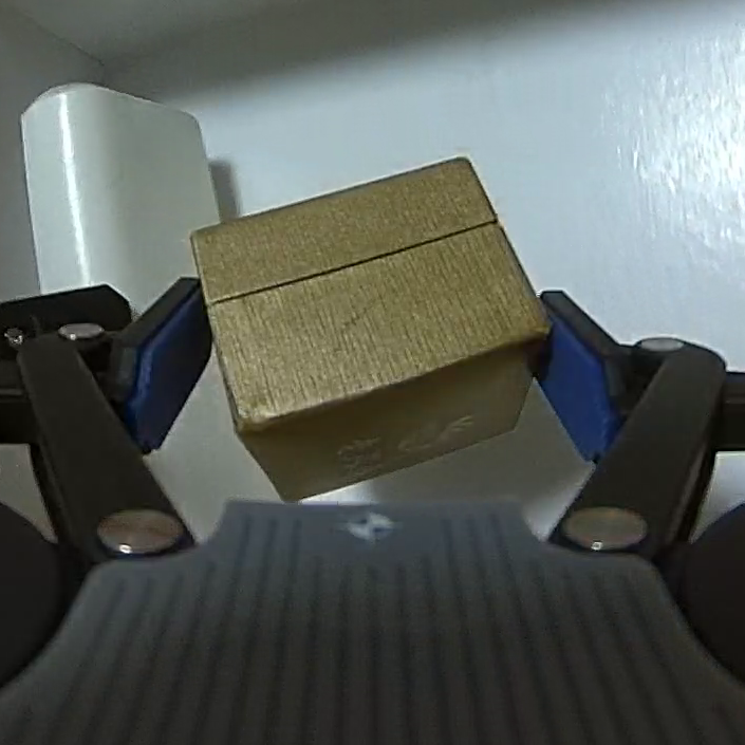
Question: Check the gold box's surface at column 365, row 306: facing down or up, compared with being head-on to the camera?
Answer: Up

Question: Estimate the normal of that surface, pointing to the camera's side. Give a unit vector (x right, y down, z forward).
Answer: [-0.07, -0.38, -0.92]

